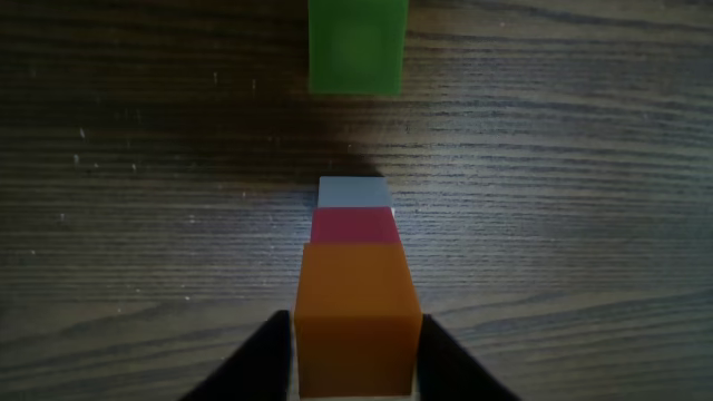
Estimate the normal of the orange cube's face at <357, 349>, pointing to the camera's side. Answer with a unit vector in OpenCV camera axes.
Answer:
x=0.05, y=0.31, z=-0.95
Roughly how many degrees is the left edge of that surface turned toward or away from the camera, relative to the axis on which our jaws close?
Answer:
toward by 5 degrees
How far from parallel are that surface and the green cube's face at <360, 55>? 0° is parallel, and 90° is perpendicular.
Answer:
7 degrees
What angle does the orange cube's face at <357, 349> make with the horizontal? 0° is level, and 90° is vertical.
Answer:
8 degrees
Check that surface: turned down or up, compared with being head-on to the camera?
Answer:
down
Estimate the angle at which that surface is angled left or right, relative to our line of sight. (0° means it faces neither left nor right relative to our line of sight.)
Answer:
right by 3 degrees
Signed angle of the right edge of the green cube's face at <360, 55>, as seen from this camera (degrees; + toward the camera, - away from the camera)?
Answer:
-5
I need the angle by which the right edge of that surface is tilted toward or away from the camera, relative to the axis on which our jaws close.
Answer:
away by 7 degrees
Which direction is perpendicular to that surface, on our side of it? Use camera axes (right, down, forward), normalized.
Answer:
x=0.08, y=0.43, z=-0.90
